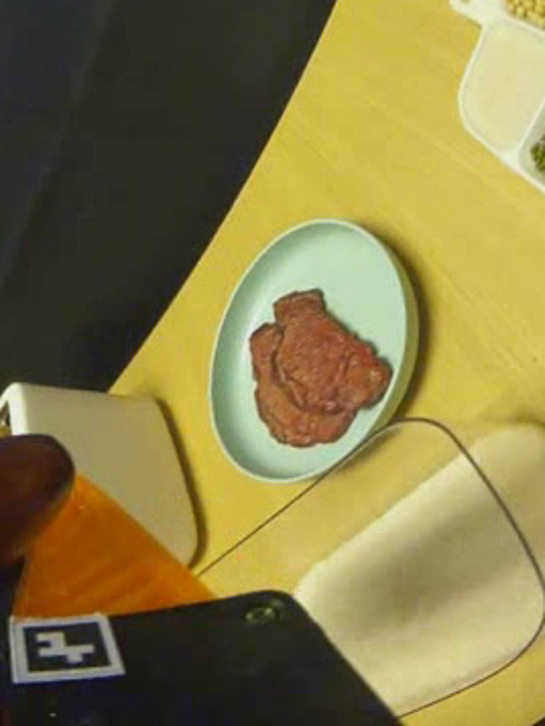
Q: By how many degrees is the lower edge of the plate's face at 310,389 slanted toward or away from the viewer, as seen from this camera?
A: 2 degrees away
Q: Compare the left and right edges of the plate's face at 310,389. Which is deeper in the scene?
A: left
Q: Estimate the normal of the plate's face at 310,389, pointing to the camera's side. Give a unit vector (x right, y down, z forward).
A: (-0.76, 0.00, -0.65)
